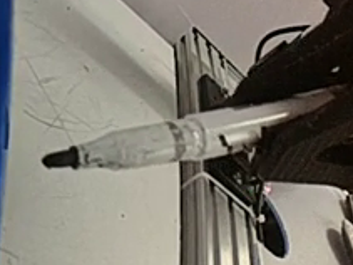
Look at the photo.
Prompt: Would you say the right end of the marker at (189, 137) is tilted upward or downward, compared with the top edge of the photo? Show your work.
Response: Ends: right (333, 101); left (43, 168)
Result: upward

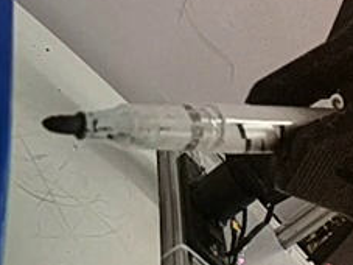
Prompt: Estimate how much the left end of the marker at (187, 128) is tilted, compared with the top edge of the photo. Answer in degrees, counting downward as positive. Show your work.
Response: Ends: left (42, 129); right (332, 127)
Result: 0

